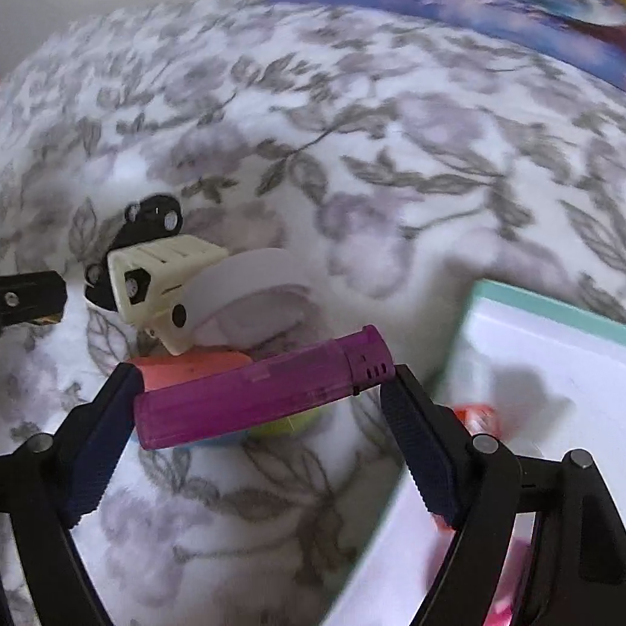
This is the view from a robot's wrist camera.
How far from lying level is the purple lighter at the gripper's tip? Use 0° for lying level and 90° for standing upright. 7°
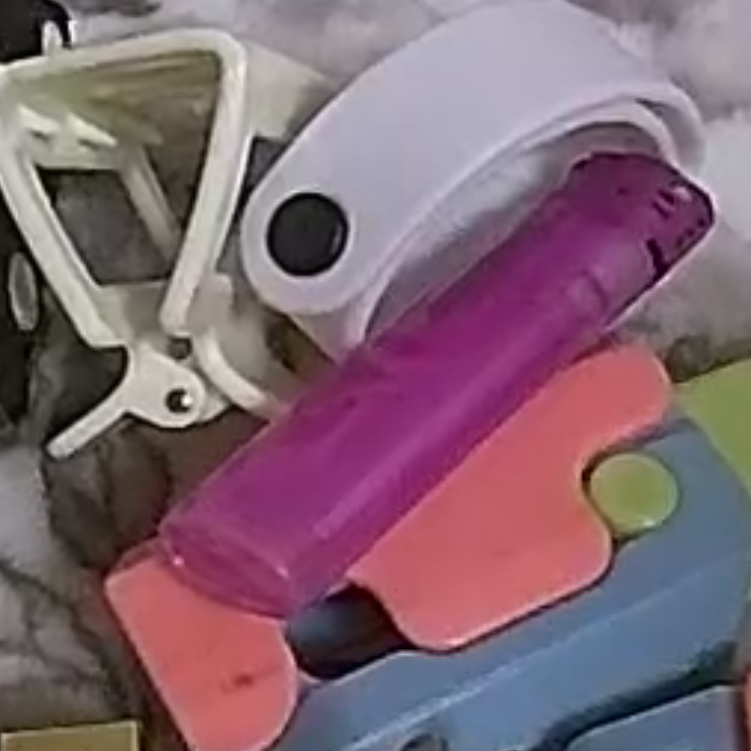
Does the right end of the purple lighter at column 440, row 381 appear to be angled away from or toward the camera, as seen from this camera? away from the camera
